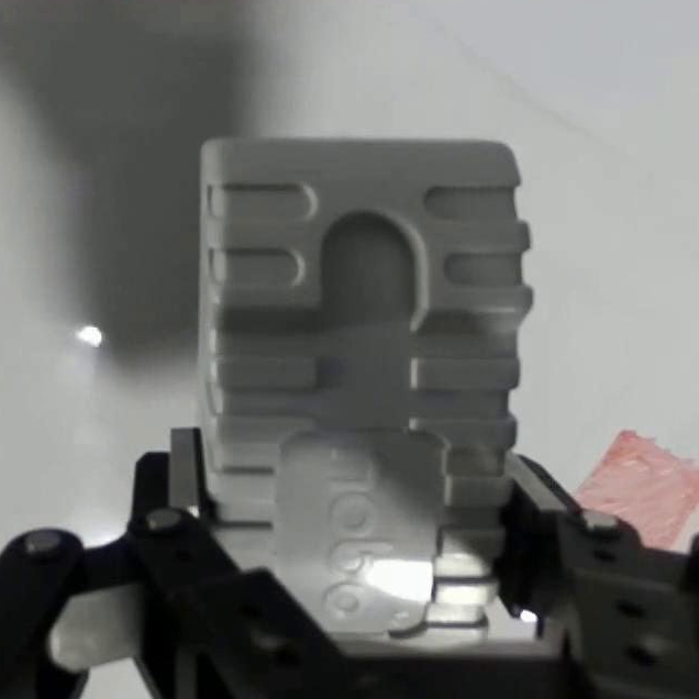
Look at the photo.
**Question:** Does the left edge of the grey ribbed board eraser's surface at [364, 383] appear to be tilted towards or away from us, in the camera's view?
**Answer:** towards us

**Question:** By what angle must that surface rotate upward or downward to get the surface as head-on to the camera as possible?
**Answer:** turn it 9° upward

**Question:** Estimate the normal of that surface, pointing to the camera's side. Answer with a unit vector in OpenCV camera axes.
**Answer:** x=0.27, y=0.11, z=-0.96

